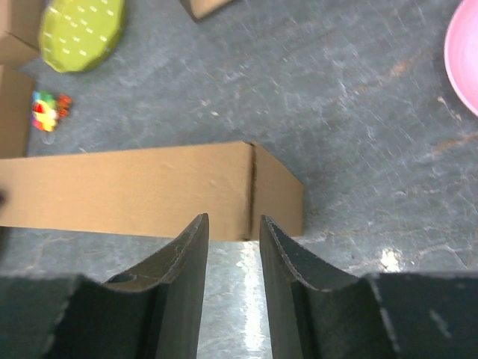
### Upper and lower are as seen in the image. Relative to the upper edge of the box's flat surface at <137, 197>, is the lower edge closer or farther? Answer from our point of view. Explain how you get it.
Normal (right, down, forward): [-0.35, -0.18, -0.92]
Result: Closer

